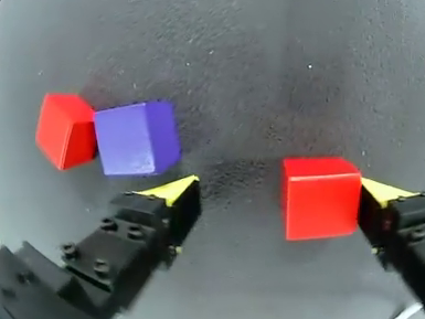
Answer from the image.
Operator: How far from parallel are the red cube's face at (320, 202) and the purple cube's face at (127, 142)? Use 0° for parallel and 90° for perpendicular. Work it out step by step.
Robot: Normal (right, down, forward): (-0.20, 0.24, -0.95)
Other normal: (-0.19, 0.21, -0.96)
Result: 2 degrees
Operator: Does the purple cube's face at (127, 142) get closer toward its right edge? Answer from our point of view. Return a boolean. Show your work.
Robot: Normal (right, down, forward): (-0.19, 0.21, -0.96)
Result: True
